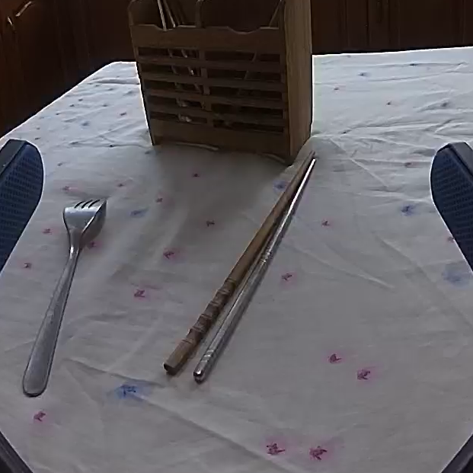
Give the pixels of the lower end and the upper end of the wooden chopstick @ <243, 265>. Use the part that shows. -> <167, 373> and <312, 152>
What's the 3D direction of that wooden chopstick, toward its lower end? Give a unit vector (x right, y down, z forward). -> (-0.40, 0.60, -0.69)
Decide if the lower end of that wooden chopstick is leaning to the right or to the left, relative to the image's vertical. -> Left.
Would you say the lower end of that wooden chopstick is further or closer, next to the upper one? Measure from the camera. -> Closer.
